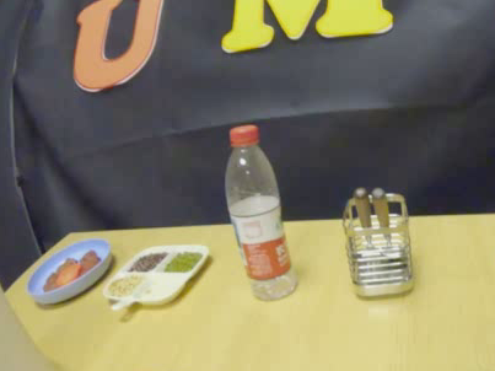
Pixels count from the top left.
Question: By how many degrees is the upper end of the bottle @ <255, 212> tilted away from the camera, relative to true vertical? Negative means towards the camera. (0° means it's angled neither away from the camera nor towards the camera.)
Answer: 7

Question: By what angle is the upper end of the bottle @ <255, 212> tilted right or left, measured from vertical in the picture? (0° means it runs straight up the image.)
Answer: 11° left

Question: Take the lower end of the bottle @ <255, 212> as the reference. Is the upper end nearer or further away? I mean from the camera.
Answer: nearer

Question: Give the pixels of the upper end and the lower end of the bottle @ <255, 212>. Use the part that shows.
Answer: <244, 125> and <277, 299>

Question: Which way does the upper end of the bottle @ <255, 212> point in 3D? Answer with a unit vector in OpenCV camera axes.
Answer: x=-0.17, y=-0.98, z=-0.15

